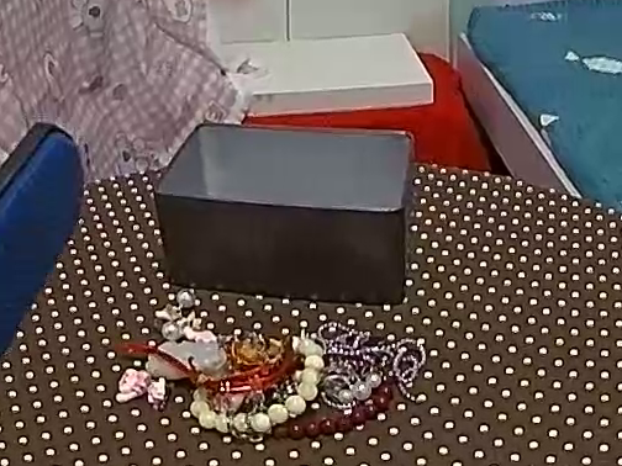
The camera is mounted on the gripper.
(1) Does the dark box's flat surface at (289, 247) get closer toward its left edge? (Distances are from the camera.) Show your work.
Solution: Normal (right, down, forward): x=-0.19, y=0.56, z=-0.80
Result: no
